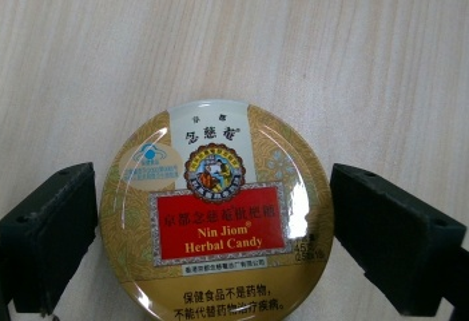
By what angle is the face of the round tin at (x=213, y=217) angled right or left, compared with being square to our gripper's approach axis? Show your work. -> Normal (right, down, forward): (0.19, -0.17, -0.97)
Fingers: (-0.16, -0.30, 0.94)
Result: right by 2 degrees
